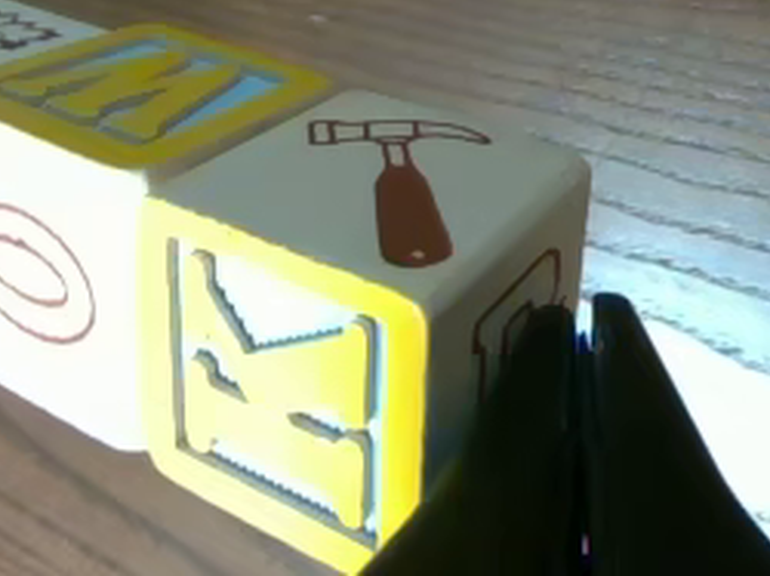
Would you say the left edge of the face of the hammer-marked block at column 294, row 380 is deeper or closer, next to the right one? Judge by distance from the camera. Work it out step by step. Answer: Normal (right, down, forward): x=-0.57, y=0.40, z=-0.72
Result: Deeper
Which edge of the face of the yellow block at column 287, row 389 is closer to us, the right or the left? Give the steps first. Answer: Normal (right, down, forward): x=-0.58, y=0.40, z=-0.71
Result: Right
